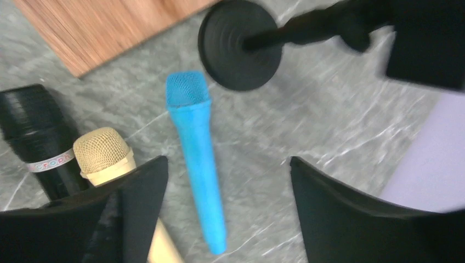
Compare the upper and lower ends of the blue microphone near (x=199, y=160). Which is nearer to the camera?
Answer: the upper end
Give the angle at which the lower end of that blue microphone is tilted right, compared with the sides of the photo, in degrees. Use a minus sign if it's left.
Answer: 11
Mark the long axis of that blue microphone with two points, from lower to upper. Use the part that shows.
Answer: (x=217, y=254) and (x=183, y=72)
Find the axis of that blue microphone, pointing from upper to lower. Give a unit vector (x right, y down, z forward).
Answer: [0.11, 0.92, 0.38]
